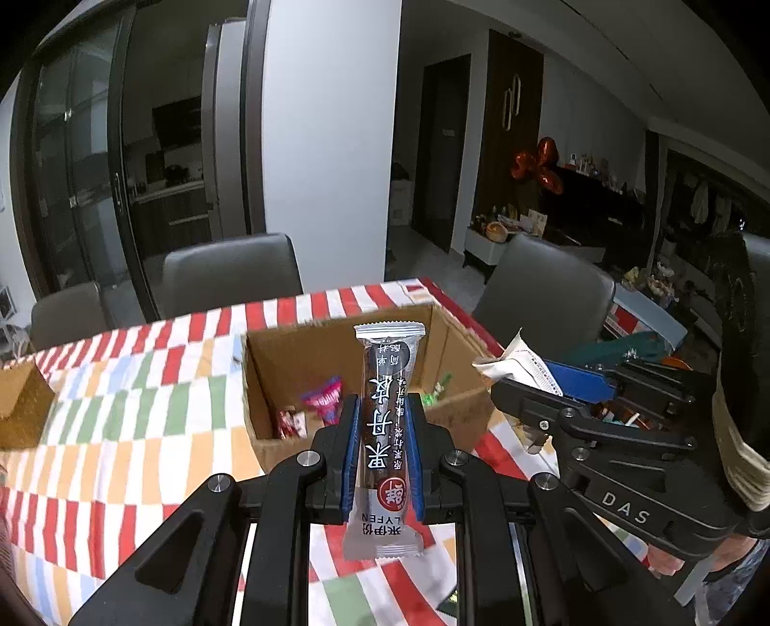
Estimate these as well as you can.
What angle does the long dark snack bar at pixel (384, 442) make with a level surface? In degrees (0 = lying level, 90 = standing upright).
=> 28 deg.
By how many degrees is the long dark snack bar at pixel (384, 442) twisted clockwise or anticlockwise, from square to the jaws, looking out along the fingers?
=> 5 deg clockwise.
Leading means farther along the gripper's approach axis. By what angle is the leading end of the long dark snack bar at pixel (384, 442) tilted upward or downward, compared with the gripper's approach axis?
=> 49 deg up.
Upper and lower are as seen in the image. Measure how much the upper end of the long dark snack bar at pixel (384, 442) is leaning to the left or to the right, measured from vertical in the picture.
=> 4 deg right.
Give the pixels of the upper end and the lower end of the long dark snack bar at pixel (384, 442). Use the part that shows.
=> (391, 320) and (376, 561)
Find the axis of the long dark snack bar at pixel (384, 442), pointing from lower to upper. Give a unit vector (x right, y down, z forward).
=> x=0.06, y=-0.88, z=0.48
